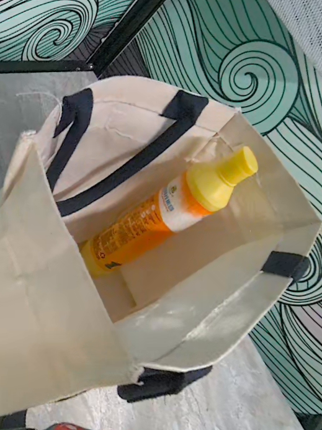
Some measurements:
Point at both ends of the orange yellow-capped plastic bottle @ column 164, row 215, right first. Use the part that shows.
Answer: column 255, row 156 and column 86, row 266
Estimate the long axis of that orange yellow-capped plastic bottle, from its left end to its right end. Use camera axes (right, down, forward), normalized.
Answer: [0.76, -0.49, -0.43]
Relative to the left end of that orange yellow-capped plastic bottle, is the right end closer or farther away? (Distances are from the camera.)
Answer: Closer
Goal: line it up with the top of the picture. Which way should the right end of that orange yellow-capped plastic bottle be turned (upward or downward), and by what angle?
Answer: Turn it down by 33°
